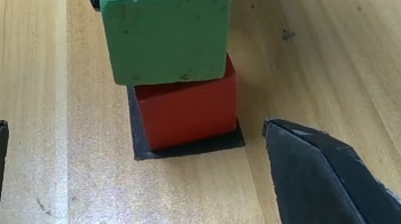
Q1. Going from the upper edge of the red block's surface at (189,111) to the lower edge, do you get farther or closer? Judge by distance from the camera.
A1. farther

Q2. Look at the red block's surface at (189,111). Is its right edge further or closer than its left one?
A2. further

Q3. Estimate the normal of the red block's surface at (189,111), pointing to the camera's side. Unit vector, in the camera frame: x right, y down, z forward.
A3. x=0.26, y=0.75, z=-0.61

